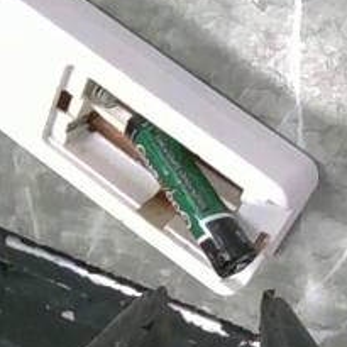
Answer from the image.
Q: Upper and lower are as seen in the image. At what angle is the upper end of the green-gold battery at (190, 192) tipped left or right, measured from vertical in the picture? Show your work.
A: Ends: upper (136, 114); lower (242, 269)
Result: 34° left
